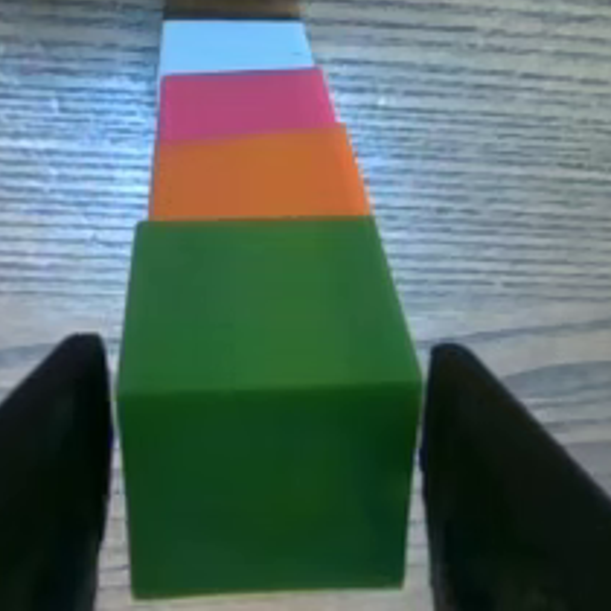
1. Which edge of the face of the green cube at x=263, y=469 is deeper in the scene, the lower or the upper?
Lower
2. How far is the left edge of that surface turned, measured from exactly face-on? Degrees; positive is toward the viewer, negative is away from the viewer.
4
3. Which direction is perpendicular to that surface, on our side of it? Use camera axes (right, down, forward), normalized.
(0.10, 0.49, -0.87)
